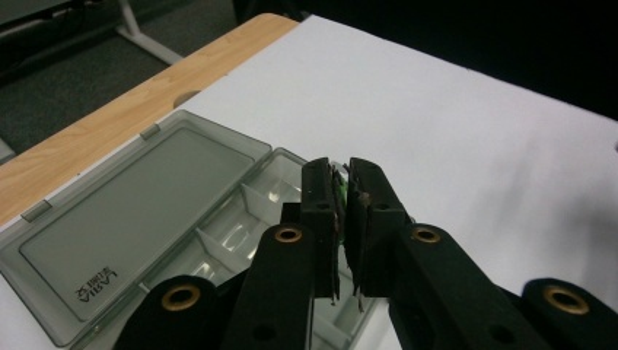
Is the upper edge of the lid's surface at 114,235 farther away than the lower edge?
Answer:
yep
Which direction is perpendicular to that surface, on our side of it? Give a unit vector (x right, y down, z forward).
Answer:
(-0.03, -0.67, -0.74)
